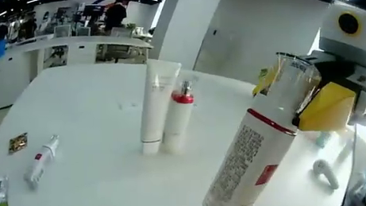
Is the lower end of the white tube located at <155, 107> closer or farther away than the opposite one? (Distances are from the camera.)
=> Farther away.
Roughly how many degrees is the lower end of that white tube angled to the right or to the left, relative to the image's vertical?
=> 9 degrees left.
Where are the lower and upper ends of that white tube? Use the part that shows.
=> <149, 154> and <164, 60>
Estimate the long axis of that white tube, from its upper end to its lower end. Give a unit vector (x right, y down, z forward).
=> (-0.21, 0.91, 0.35)
